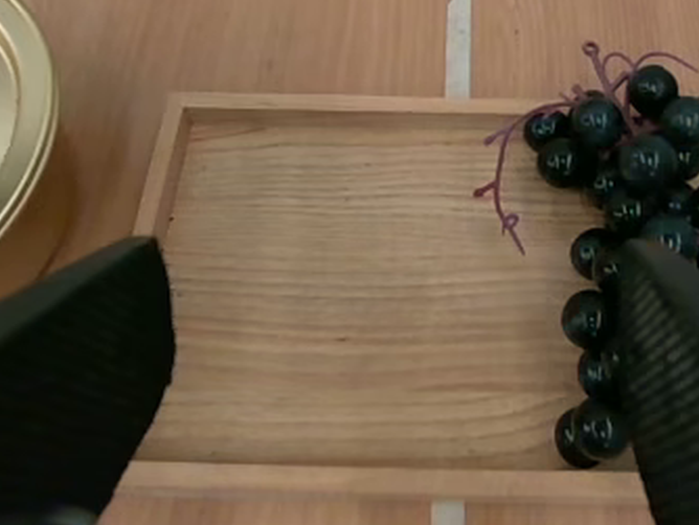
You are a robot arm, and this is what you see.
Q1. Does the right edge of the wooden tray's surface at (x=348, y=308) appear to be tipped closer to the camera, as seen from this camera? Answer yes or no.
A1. Yes.

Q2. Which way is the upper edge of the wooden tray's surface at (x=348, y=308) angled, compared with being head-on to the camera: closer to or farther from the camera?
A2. Farther.

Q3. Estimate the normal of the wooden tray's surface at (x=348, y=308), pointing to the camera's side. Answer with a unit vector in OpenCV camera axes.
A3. x=-0.14, y=-0.33, z=-0.93

